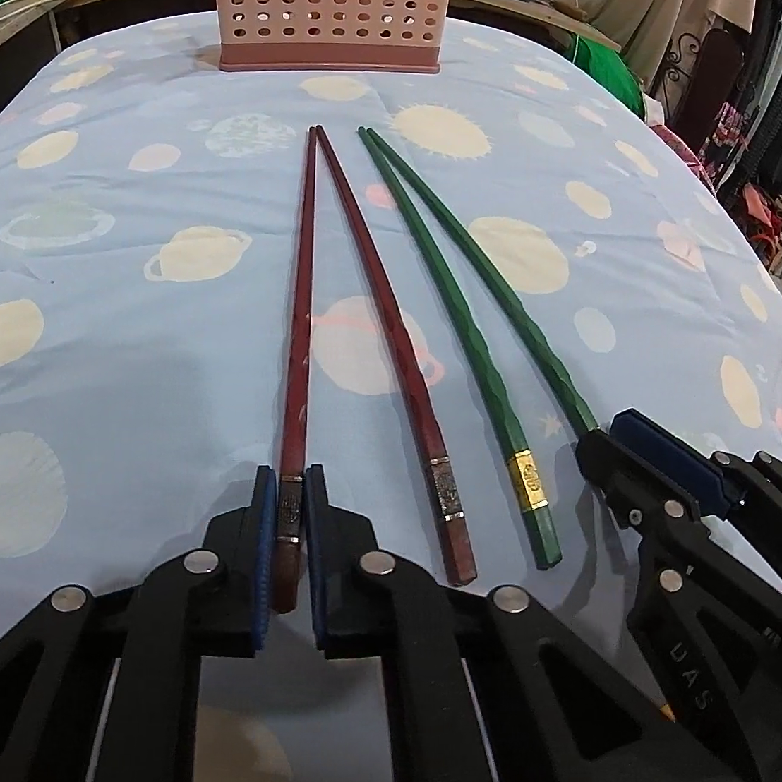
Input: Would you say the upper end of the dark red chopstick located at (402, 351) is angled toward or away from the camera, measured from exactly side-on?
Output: Away.
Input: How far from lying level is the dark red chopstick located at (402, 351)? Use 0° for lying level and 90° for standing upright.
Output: 1°.
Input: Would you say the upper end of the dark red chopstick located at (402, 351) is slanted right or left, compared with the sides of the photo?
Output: Left.
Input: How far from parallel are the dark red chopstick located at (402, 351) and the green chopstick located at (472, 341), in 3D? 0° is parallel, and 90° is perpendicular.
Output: 1°.
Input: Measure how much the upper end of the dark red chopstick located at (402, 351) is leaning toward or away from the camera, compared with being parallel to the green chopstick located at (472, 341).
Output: Away by 1°.
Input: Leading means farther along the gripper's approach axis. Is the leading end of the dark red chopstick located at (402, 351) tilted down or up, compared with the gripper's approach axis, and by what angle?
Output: Up by 44°.
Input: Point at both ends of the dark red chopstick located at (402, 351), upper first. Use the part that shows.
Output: (317, 125) and (464, 584)
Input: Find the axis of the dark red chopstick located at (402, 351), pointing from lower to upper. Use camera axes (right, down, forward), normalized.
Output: (-0.25, -0.88, 0.41)
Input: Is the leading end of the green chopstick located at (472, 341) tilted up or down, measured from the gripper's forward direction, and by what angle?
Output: Up by 44°.
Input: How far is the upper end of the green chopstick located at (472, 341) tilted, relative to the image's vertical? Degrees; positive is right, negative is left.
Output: -24
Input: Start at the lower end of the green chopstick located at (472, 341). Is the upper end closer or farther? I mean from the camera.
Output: Farther.
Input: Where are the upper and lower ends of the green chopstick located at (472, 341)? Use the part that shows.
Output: (359, 128) and (550, 567)
